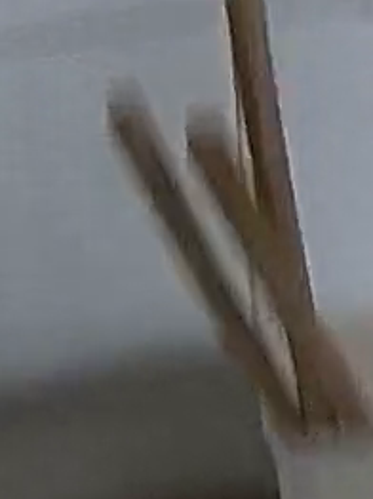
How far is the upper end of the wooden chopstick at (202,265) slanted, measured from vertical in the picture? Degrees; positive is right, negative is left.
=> -29
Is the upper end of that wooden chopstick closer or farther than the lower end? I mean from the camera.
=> closer
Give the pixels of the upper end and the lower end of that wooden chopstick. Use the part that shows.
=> (113,94) and (299,433)
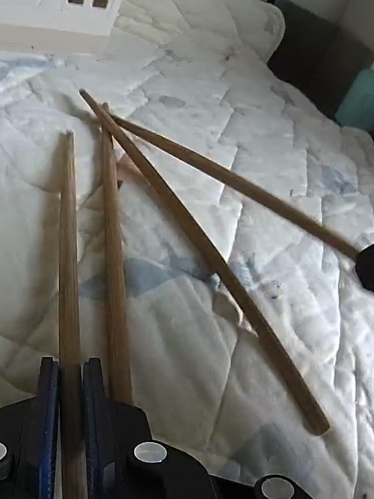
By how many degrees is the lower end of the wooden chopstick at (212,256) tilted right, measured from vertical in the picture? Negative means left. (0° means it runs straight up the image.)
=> 35
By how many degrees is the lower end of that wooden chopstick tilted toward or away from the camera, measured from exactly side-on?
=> 28 deg toward
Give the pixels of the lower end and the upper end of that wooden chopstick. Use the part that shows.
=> (324,432) and (81,90)
